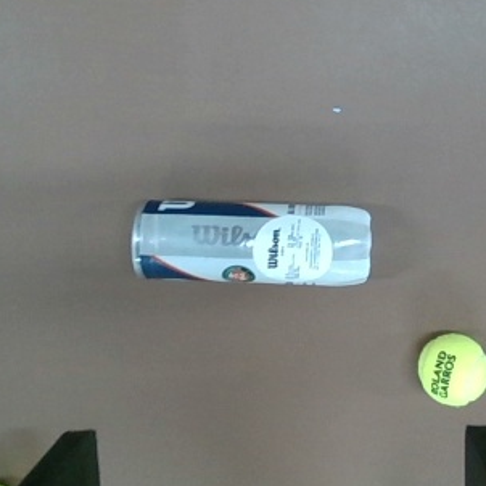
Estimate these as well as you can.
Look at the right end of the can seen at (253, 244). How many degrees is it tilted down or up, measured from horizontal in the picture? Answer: down by 2 degrees
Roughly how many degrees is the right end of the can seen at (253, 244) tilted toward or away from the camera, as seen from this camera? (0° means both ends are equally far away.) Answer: toward by 7 degrees
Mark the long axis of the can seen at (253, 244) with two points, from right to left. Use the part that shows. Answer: (370, 248) and (132, 239)
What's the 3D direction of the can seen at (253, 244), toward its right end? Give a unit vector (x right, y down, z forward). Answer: x=0.99, y=0.04, z=-0.13
